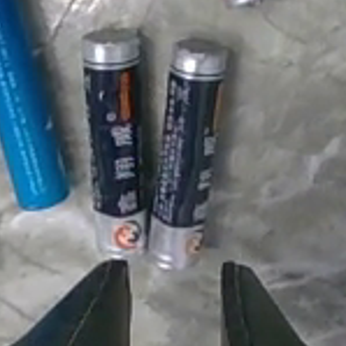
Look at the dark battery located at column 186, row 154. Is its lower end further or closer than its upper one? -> further
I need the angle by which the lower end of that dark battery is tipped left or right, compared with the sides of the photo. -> left by 7 degrees
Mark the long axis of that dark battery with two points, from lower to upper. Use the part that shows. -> column 172, row 268 and column 201, row 40
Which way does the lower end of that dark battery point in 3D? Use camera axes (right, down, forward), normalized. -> (-0.11, 0.88, 0.46)
